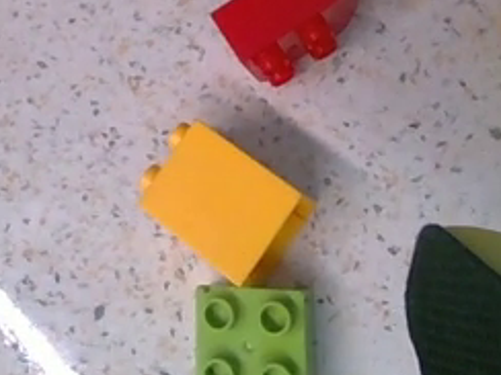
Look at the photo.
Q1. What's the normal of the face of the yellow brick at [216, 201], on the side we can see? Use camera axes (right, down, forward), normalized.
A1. [-0.21, -0.09, -0.97]

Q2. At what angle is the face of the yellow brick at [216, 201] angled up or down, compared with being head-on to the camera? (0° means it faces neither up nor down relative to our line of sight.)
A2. Up by 5 deg

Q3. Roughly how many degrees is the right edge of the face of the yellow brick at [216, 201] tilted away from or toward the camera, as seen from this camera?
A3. Toward the camera by 14 deg

